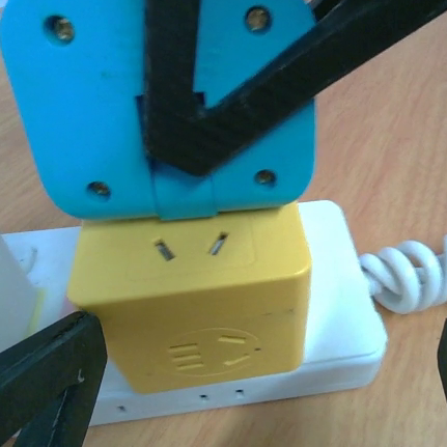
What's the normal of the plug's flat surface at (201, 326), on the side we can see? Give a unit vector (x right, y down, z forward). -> [0.07, 0.75, -0.65]
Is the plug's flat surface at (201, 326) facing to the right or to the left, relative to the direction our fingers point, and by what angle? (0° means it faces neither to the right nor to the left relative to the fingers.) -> Right by 10°.
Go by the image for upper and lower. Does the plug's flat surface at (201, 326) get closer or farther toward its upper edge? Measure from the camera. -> Closer.
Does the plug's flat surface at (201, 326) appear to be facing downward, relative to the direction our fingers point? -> Yes.
